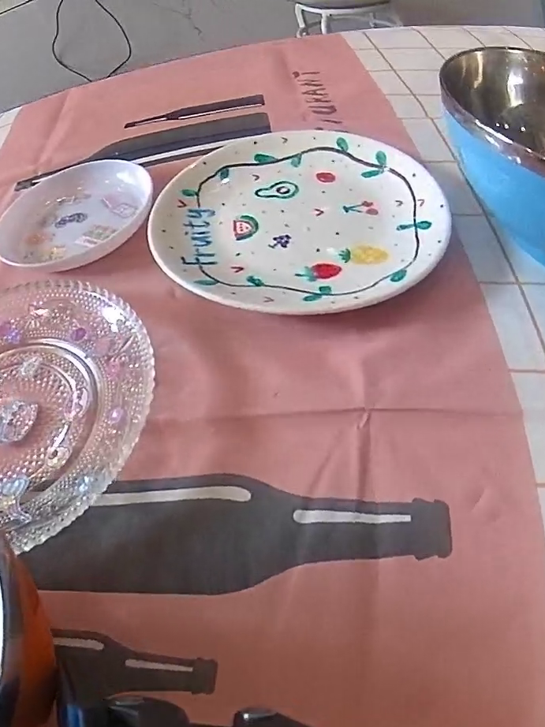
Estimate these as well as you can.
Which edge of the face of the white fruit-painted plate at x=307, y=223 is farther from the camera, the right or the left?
the left edge
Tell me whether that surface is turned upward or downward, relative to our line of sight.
upward
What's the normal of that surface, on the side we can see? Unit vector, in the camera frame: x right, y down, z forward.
[-0.15, -0.63, -0.76]
